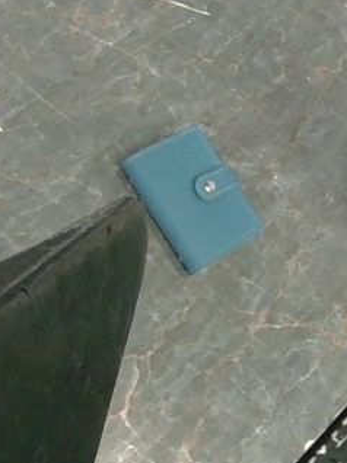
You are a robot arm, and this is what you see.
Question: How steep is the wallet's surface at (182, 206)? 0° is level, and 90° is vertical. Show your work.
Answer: Normal (right, down, forward): (0.32, -0.28, -0.90)
Up: (0.37, -0.33, -0.87)
Result: 4 degrees

